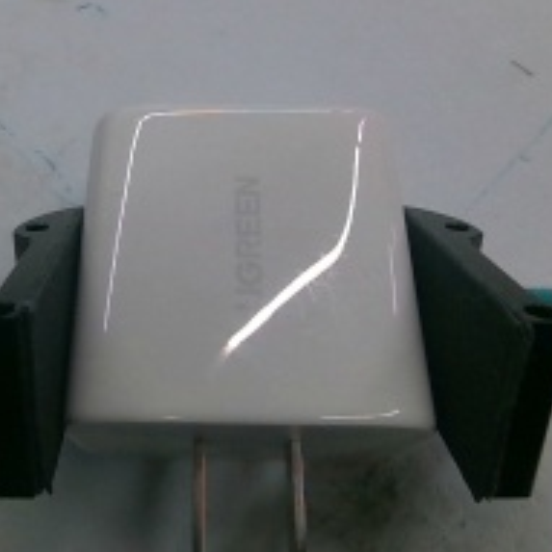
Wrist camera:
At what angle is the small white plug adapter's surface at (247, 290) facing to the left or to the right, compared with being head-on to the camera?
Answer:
right by 4°
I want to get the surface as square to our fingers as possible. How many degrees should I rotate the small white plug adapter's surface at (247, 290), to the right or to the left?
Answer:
turn it right by 2°
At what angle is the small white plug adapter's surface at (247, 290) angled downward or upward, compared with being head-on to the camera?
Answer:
up by 20°
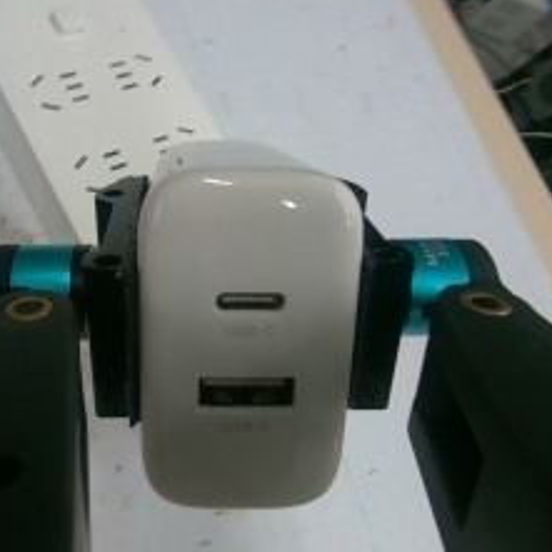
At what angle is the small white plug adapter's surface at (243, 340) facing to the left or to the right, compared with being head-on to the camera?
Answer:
right by 5°
